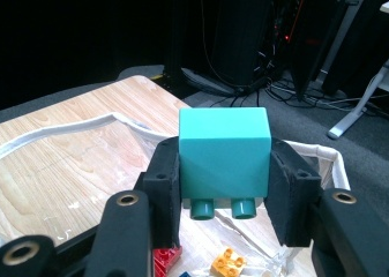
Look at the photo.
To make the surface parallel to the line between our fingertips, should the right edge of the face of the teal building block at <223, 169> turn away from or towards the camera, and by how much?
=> 0°.
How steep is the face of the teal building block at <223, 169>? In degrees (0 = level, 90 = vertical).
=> 59°.
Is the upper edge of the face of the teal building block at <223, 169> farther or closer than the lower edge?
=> Closer.
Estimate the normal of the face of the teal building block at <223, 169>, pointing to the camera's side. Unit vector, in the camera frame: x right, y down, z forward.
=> x=-0.03, y=0.21, z=-0.98
